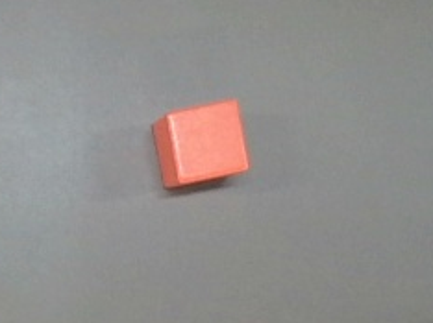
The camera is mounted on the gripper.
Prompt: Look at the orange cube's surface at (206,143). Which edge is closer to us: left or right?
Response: Left.

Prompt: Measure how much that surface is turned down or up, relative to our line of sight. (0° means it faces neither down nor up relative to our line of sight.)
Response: 8° up.

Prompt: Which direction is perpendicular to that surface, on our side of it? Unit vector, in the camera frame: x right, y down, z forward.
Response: [0.26, -0.11, -0.96]

